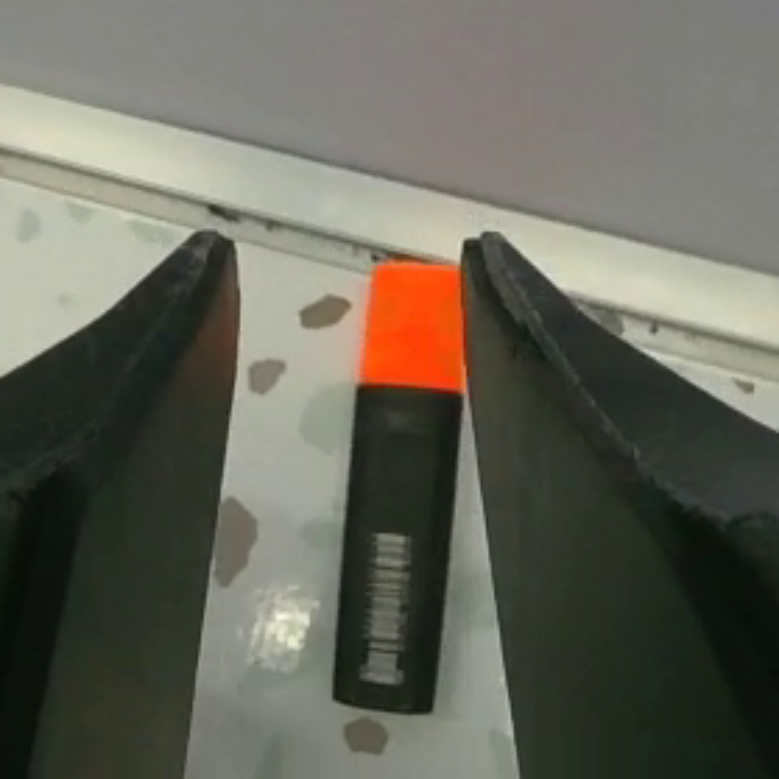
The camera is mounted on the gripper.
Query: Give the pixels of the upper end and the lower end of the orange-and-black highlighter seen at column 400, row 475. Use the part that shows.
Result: column 416, row 263 and column 382, row 711
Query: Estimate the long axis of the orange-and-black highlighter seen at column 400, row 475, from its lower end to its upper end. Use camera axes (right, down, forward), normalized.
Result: x=0.08, y=-0.97, z=0.23
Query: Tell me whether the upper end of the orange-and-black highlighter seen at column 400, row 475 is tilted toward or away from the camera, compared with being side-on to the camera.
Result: away
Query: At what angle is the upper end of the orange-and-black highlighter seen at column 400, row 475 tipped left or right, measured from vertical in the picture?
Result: right by 4°
